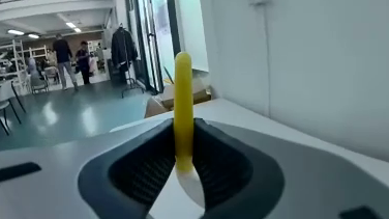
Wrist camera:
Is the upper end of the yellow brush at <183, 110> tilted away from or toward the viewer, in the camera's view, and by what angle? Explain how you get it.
Ends: upper <183, 52>; lower <184, 172>
Axis, lower to upper (right, down, forward): x=-0.01, y=-0.97, z=-0.24
Result: 16° toward

